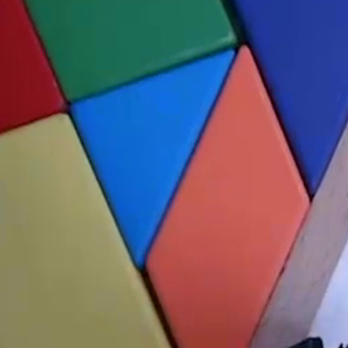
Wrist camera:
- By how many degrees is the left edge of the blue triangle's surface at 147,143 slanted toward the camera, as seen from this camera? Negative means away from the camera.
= -17
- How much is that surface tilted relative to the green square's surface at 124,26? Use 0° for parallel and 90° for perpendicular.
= 2°
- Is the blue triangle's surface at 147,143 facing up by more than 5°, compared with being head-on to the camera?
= yes
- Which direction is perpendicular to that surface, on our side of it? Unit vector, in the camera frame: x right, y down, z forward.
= x=-0.25, y=-0.18, z=-0.95
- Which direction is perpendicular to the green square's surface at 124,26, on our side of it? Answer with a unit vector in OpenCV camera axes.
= x=-0.24, y=-0.21, z=-0.95
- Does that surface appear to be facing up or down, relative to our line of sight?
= up
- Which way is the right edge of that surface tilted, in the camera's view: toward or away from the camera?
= toward
